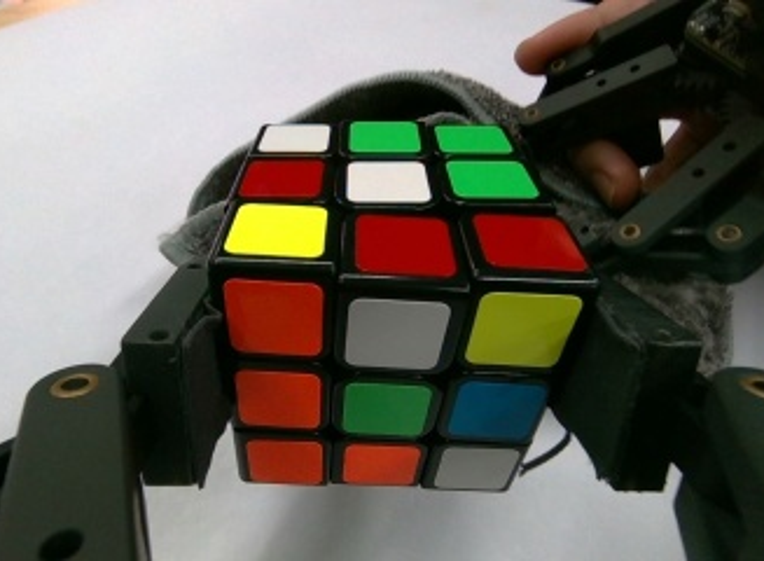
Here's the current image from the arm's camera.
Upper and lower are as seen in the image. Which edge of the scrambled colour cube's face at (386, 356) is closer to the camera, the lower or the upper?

the upper edge

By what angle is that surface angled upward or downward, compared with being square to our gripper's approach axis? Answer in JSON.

{"direction": "down", "degrees": 15}

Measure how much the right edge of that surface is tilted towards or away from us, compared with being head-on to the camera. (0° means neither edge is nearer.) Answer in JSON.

{"direction": "away", "degrees": 2}

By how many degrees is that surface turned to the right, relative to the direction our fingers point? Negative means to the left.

-3

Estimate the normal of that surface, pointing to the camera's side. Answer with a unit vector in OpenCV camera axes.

(0.03, 0.54, -0.84)

